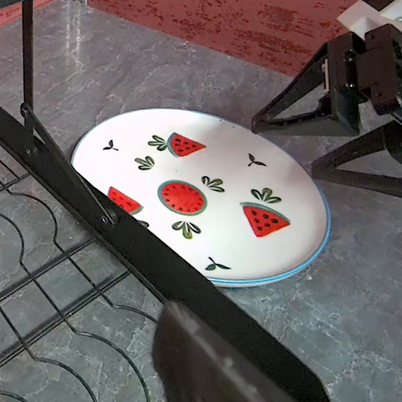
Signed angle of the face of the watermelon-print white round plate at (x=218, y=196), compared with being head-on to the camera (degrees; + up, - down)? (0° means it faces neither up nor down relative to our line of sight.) 47
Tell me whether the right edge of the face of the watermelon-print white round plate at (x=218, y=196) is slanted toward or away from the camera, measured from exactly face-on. away from the camera
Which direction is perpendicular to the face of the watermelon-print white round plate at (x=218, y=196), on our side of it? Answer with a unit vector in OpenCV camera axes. [0.17, -0.71, -0.69]
